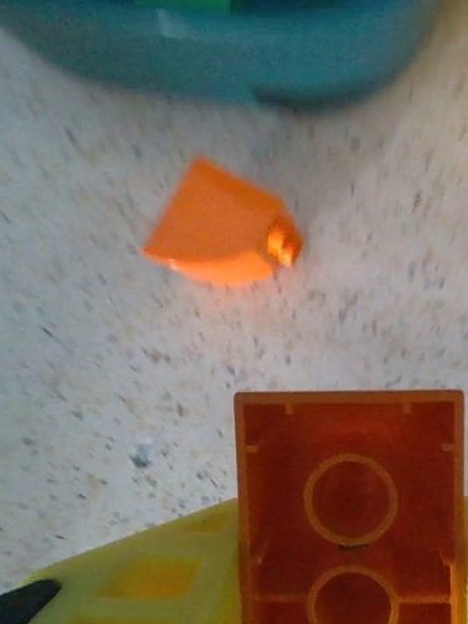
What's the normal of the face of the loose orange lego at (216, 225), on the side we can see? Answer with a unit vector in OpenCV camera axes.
x=-0.29, y=-0.10, z=-0.95
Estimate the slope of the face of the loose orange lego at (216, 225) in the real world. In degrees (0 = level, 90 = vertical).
1°
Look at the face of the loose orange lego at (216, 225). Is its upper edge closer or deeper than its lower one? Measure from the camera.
Deeper
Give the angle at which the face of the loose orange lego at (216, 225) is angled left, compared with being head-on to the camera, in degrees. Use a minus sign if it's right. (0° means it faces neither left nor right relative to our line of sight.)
19
